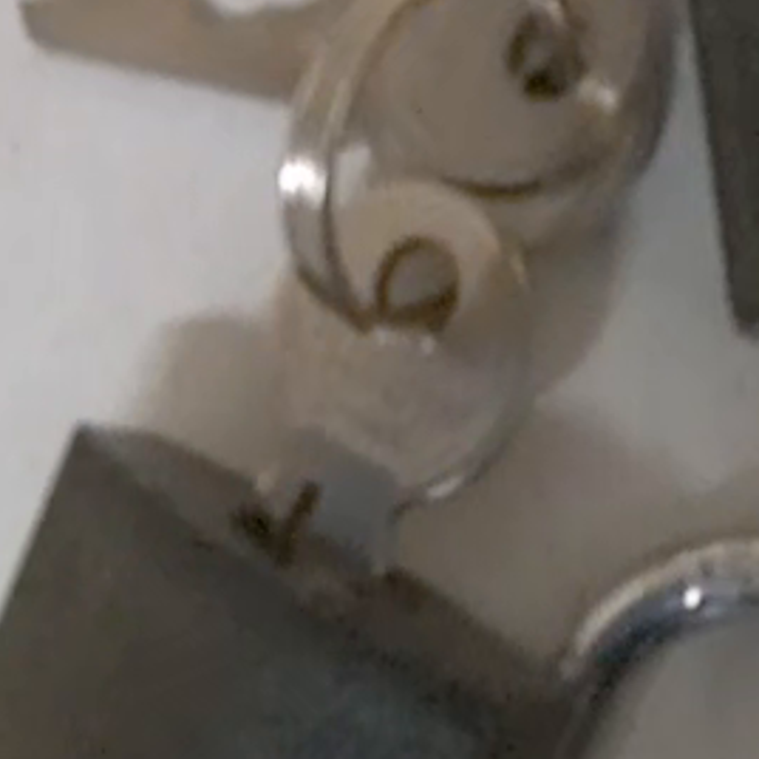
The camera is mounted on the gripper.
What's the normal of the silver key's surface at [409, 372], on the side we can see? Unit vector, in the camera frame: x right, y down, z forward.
(-0.34, -0.22, -0.92)

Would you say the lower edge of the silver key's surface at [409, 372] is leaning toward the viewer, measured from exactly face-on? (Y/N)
Y

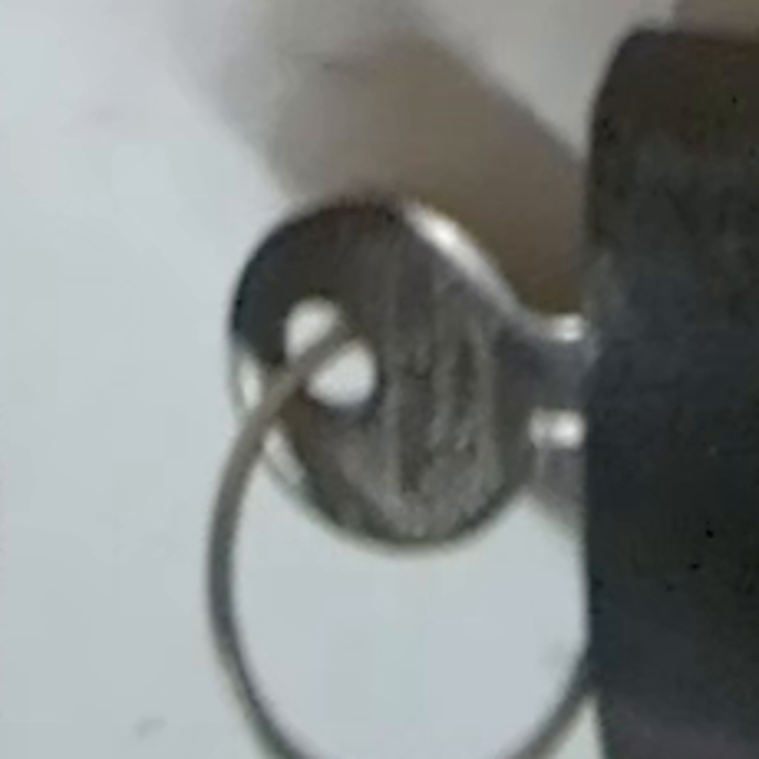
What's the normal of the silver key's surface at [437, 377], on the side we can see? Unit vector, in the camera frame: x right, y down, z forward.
(-0.38, 0.53, -0.76)

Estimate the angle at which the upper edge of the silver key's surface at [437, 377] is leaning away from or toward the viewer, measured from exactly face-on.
35 degrees toward the viewer

